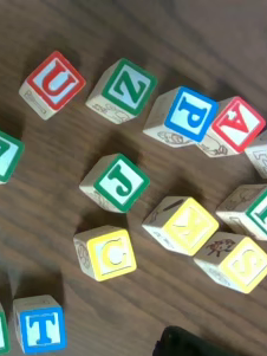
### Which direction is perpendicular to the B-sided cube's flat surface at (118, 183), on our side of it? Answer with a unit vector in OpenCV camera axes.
(0.41, -0.02, -0.91)

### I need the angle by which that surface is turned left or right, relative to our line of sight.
right by 22 degrees

